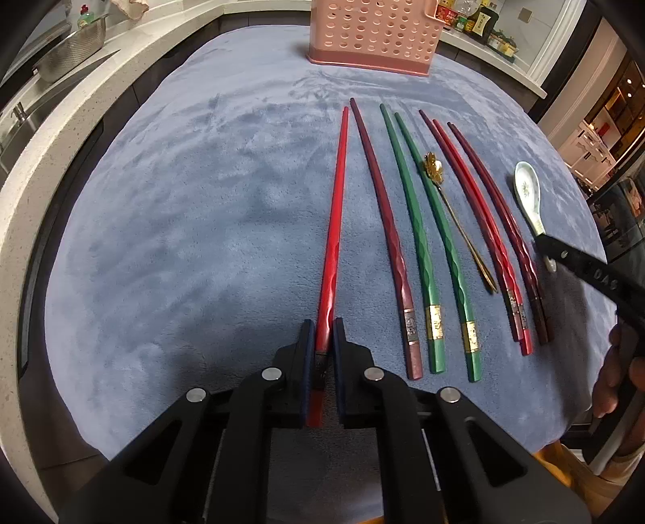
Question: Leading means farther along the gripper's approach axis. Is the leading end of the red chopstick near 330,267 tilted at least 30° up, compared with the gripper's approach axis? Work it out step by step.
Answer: Ends: upper 345,106; lower 312,427
Axis, lower to upper (right, down, forward): x=0.11, y=-0.92, z=0.38
Fingers: x=-0.01, y=-0.27, z=0.96
Result: yep

